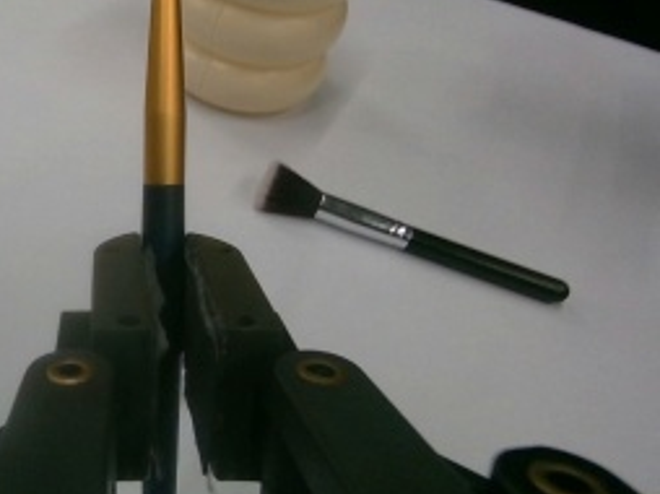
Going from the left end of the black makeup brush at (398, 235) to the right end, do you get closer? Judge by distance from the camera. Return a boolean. false
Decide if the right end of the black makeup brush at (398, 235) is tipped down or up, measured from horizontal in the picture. down
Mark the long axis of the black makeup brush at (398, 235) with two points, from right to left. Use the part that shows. (566, 296) and (262, 185)
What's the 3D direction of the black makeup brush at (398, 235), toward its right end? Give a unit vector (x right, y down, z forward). x=0.91, y=0.37, z=0.17
